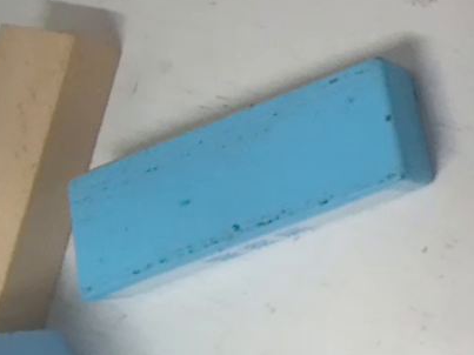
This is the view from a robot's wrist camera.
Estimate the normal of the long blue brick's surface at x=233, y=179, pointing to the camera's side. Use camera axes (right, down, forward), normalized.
[-0.62, -0.08, -0.78]
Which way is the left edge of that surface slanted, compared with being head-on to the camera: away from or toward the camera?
away
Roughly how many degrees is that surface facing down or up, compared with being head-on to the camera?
6° up
